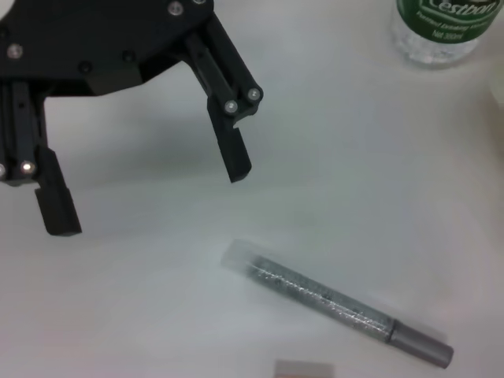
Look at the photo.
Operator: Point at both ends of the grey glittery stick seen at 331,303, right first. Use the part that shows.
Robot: 451,360 and 226,254
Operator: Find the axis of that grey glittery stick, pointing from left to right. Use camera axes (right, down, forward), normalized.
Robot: x=0.90, y=0.39, z=-0.21
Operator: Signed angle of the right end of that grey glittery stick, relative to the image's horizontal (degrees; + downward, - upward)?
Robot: 25
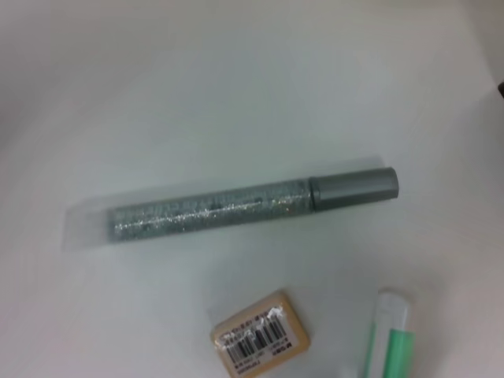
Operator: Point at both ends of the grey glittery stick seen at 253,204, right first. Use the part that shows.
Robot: 398,181 and 107,228
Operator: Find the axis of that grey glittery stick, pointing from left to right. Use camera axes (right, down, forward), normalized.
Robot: x=0.99, y=-0.16, z=-0.06
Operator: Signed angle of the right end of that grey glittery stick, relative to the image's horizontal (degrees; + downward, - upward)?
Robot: -9
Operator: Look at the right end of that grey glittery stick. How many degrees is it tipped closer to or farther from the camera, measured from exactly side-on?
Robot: closer to the camera by 4°
